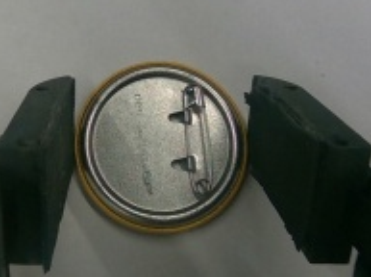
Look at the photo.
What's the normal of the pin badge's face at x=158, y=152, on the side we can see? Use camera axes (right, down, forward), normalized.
(0.13, -0.22, -0.97)
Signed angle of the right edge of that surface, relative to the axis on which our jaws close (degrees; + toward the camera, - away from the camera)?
1
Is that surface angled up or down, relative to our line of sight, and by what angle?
up by 10°
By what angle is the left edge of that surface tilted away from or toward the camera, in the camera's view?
toward the camera by 4°
